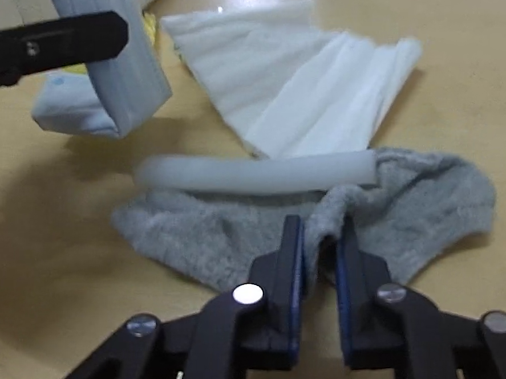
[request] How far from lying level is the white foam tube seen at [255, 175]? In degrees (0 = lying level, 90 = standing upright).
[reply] 2 degrees
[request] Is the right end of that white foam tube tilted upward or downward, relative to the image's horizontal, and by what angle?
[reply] 1 degree up
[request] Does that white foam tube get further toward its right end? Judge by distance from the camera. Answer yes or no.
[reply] no
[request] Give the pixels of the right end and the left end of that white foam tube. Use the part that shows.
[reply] [376, 173] and [134, 175]
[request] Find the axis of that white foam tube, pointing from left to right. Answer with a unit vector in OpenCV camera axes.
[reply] (0.98, -0.01, -0.21)
